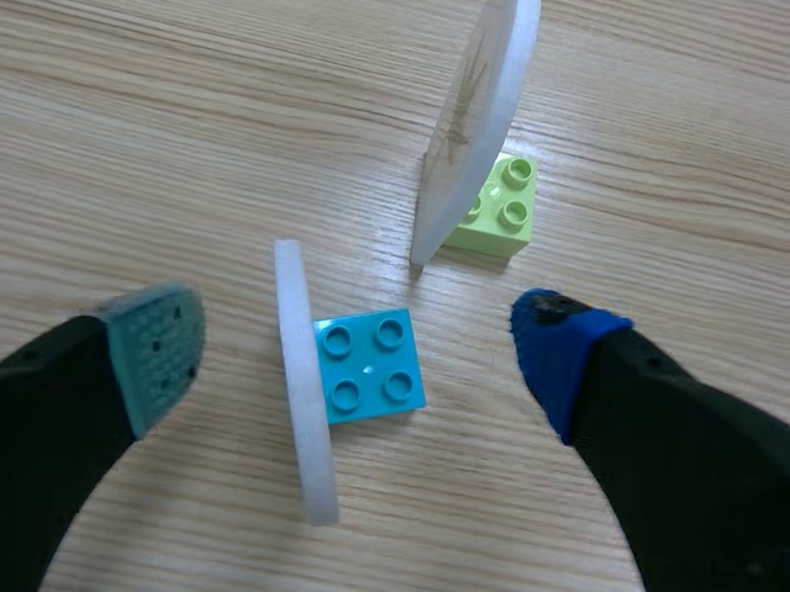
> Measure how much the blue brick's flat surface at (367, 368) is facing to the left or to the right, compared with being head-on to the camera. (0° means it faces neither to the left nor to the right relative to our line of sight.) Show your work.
Normal (right, down, forward): x=0.18, y=-0.04, z=-0.98
Result: 7° to the right
